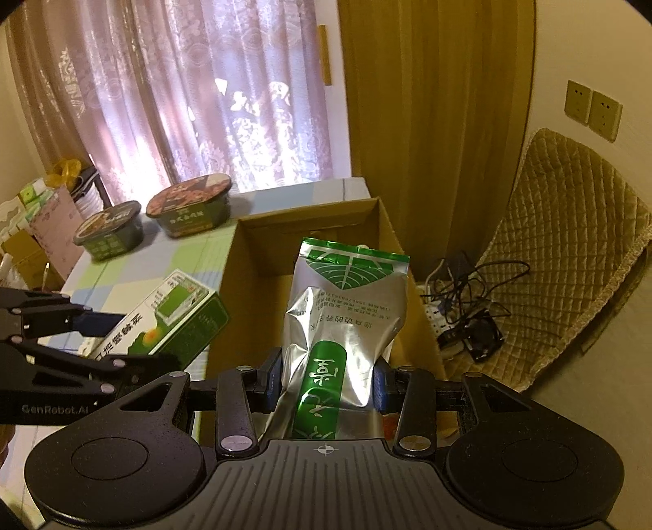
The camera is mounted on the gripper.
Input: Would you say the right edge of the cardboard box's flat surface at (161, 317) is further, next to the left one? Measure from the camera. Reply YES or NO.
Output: NO
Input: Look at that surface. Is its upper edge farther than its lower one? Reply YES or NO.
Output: YES
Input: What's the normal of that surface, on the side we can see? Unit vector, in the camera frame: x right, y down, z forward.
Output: [-0.13, -0.73, -0.67]
